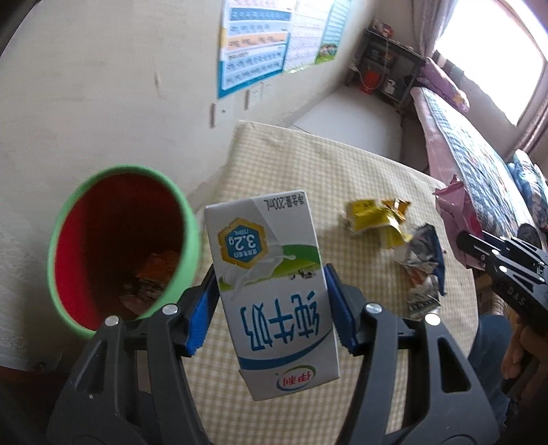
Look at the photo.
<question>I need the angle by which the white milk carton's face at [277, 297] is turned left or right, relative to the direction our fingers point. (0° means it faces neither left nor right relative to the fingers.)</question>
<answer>7° right</answer>
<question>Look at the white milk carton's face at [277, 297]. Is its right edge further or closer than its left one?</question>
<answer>Further</answer>
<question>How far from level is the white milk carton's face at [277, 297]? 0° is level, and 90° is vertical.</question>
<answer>21°</answer>
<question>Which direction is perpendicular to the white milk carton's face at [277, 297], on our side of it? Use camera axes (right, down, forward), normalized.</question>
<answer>[0.13, -0.17, -0.98]</answer>
